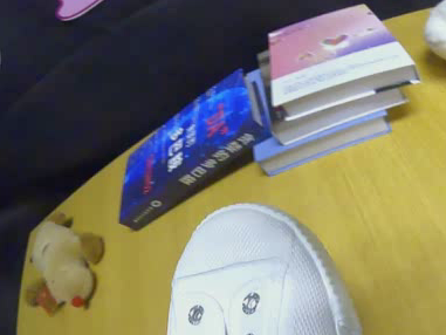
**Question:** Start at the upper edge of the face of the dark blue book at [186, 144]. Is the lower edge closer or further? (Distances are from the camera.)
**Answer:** Closer

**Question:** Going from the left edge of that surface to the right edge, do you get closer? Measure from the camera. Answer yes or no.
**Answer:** Yes

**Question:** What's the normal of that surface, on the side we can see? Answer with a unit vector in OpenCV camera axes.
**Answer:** (-0.68, -0.51, -0.52)

